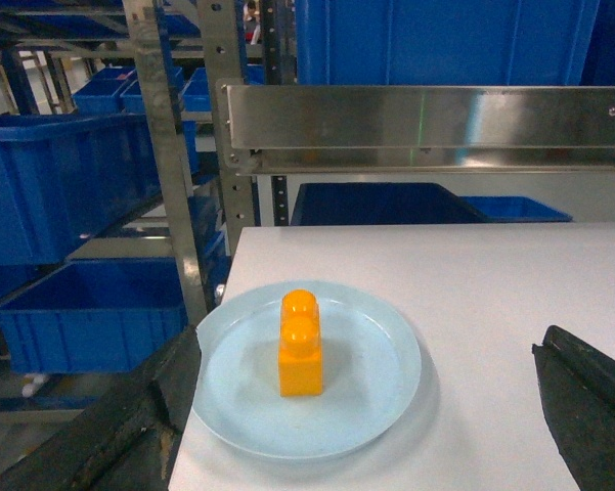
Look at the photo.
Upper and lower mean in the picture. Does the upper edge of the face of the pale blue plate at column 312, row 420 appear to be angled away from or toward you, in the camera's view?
away
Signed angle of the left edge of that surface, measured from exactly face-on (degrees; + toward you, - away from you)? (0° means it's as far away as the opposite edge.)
0
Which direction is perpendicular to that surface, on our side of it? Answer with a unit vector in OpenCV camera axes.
(0.00, -0.86, -0.52)
